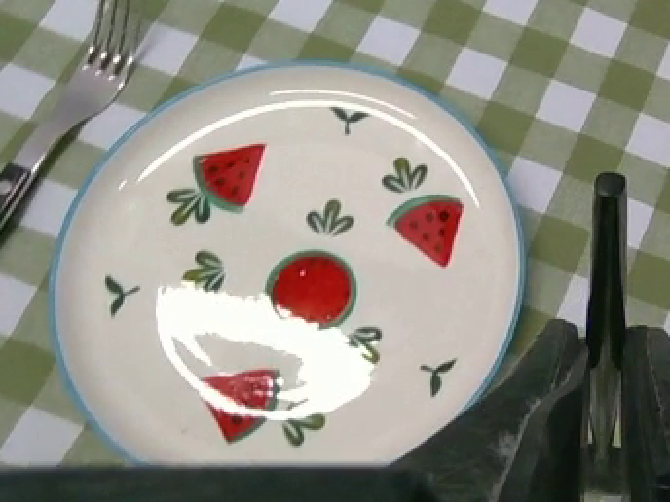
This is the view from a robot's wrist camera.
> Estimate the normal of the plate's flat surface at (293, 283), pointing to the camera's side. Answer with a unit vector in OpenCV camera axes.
[-0.23, -0.28, -0.93]
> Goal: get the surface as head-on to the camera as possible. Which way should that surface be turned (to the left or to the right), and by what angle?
Turn it right by 17 deg.
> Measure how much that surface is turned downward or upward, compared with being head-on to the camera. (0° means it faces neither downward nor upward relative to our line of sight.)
Up by 15 deg.
